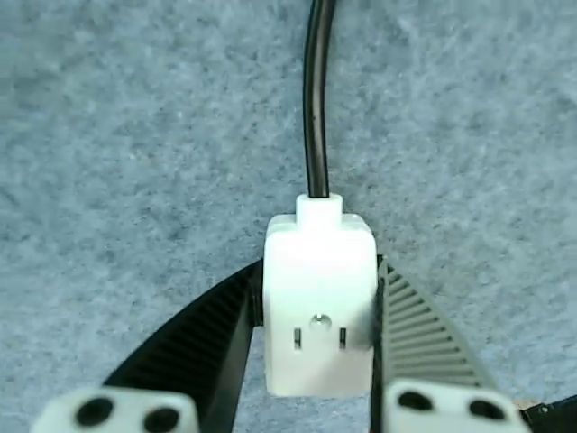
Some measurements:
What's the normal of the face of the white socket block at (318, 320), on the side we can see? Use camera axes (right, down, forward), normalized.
x=-0.07, y=0.24, z=-0.97

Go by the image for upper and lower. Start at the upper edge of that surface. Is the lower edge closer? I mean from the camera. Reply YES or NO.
NO

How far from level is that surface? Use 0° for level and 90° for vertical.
25 degrees

